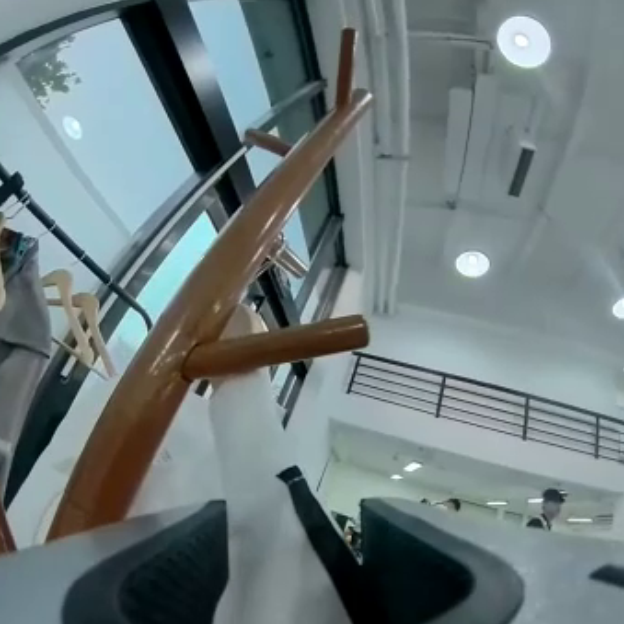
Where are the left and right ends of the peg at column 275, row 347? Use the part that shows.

column 180, row 366 and column 368, row 330

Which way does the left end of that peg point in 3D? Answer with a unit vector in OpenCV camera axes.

(-0.98, 0.18, -0.05)

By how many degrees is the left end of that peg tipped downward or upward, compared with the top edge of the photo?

Down by 11 degrees.

